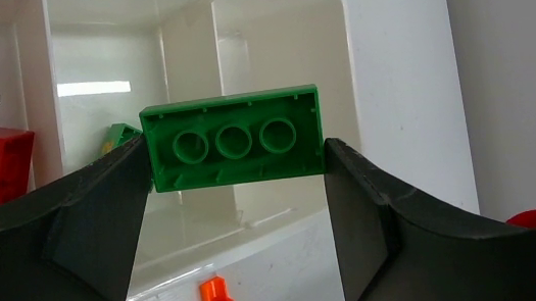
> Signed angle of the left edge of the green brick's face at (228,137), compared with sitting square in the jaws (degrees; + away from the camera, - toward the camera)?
0
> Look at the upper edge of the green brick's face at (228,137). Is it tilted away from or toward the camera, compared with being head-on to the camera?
toward the camera
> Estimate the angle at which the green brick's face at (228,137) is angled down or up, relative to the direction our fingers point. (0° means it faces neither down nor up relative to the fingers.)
43 degrees up
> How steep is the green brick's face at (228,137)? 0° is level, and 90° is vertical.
42 degrees
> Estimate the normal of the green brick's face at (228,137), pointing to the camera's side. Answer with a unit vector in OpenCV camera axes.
x=0.02, y=0.25, z=-0.97
